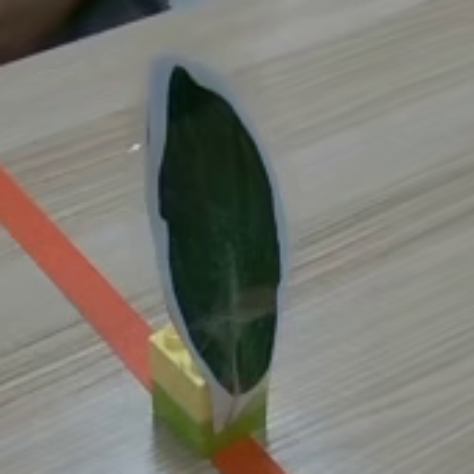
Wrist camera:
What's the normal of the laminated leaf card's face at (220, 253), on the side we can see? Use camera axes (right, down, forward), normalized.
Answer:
(0.59, 0.39, -0.70)
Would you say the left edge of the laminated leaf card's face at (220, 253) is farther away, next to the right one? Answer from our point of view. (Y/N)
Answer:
N
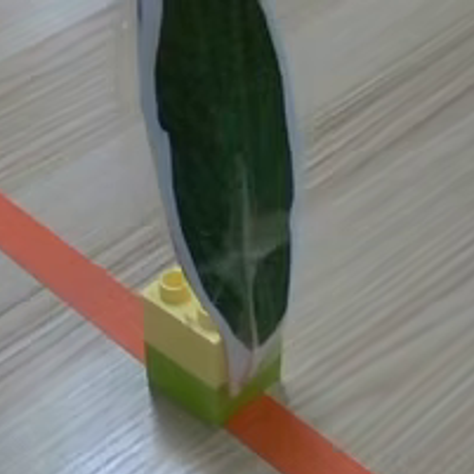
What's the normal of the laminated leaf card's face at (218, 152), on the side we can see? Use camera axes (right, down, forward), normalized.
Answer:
(0.70, 0.35, -0.62)
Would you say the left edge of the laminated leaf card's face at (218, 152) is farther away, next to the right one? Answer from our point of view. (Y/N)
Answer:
N
